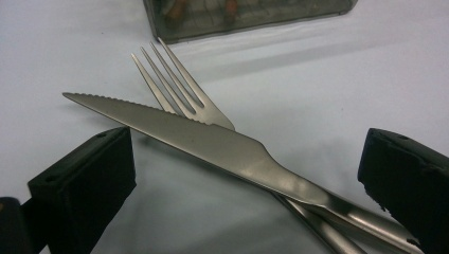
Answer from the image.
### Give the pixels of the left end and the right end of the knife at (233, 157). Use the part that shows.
(69, 83) and (424, 244)

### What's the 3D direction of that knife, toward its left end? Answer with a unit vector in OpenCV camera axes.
[-0.91, -0.40, 0.14]

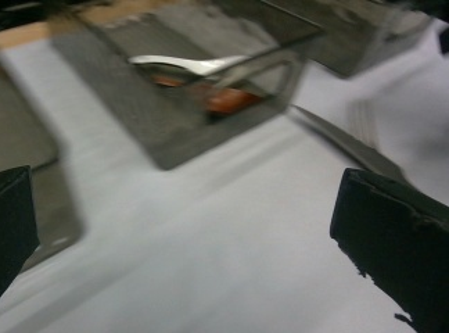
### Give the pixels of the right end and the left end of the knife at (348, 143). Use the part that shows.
(414, 186) and (293, 108)

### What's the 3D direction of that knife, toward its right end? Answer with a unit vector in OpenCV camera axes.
[0.67, 0.62, -0.40]

